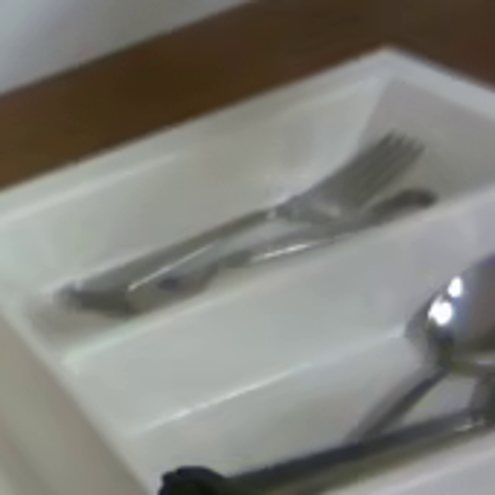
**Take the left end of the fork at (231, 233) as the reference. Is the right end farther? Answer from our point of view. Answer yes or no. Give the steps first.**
Ends: right (428, 156); left (62, 300)
Axis, left to right (right, down, forward): [0.80, -0.37, 0.47]
Result: yes

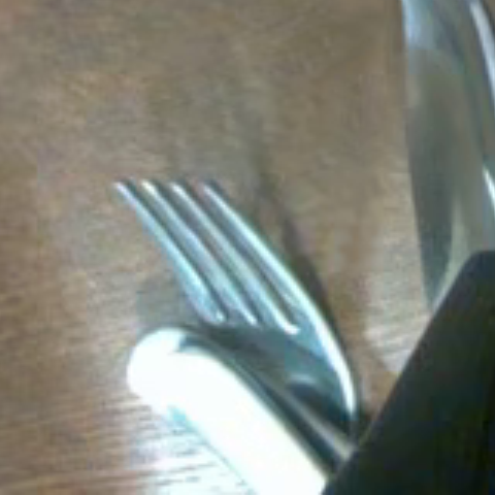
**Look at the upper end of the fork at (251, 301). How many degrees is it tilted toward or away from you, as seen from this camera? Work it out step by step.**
Ends: upper (147, 163); lower (358, 443)
Axis, lower to upper (right, down, forward): [-0.61, -0.78, 0.15]
Result: 6° away from me

